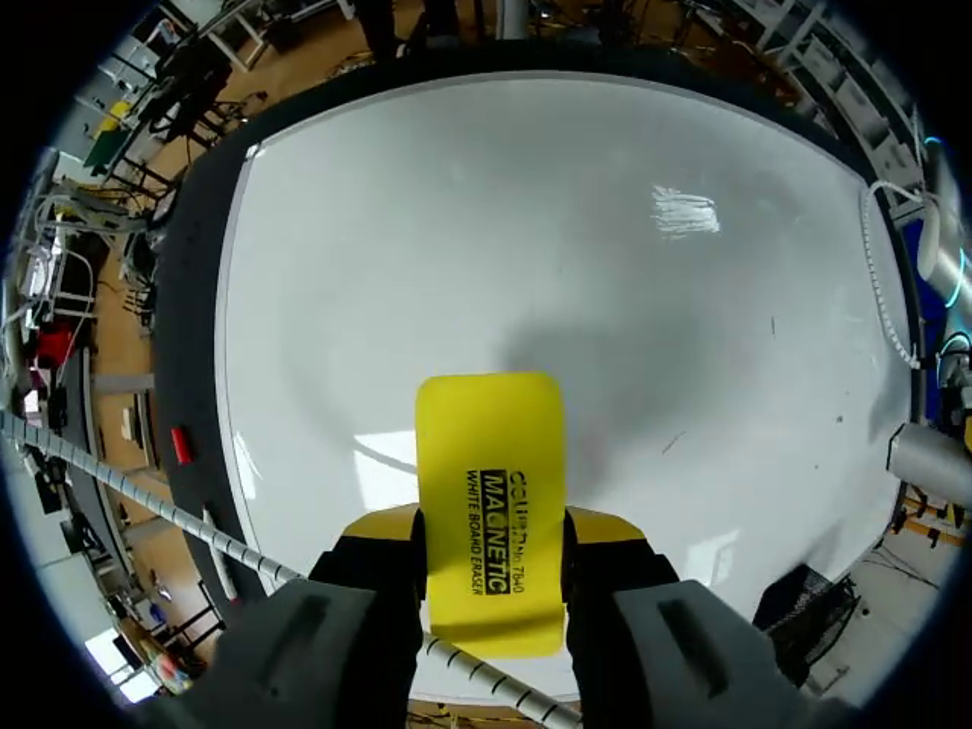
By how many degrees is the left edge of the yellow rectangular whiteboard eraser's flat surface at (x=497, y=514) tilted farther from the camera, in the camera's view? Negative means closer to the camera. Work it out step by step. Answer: Normal (right, down, forward): (-0.03, -0.21, -0.98)
Result: 0
